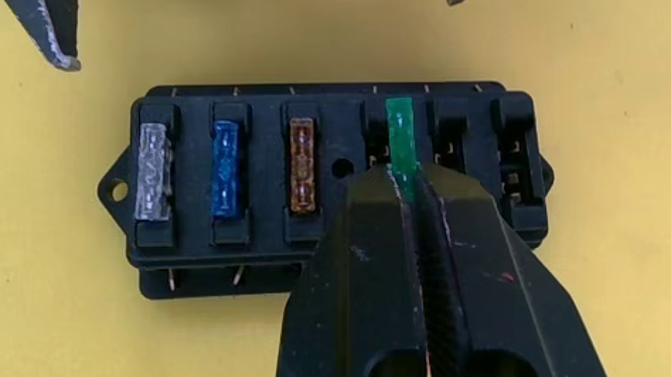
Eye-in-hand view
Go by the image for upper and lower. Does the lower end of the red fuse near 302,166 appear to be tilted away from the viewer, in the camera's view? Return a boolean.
False
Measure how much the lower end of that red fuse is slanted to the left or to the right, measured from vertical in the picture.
0 degrees
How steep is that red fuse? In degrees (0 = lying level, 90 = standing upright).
2 degrees
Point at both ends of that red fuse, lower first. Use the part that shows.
302,214 and 302,118
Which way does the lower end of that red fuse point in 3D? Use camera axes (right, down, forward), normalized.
(0.02, 0.99, -0.11)
